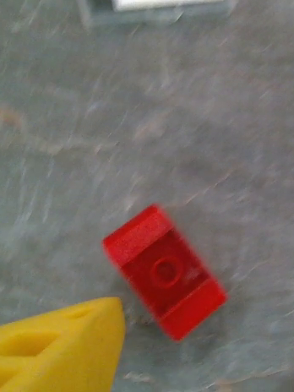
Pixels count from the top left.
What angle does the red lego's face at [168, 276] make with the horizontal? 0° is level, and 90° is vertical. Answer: 1°
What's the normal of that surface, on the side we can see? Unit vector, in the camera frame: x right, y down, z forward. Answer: x=-0.05, y=-0.15, z=-0.99
